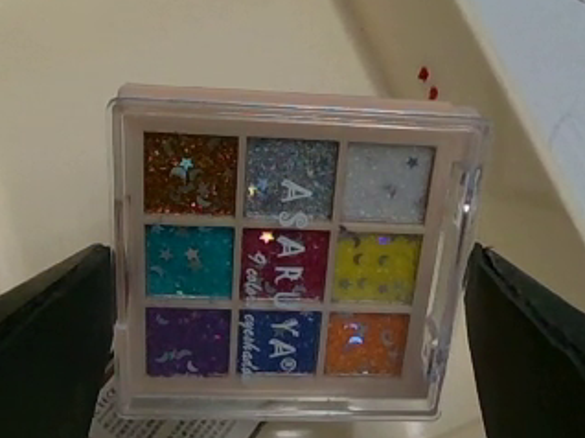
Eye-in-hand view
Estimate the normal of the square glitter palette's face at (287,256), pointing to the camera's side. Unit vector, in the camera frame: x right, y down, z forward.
(0.05, 0.36, -0.93)

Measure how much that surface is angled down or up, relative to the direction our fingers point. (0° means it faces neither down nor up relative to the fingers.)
Up by 33°.

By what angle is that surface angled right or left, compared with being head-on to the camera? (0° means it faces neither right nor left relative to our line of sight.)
Right by 3°.

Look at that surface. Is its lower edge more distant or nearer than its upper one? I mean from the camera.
More distant.

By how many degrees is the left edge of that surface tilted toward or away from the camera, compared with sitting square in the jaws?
Toward by 5°.

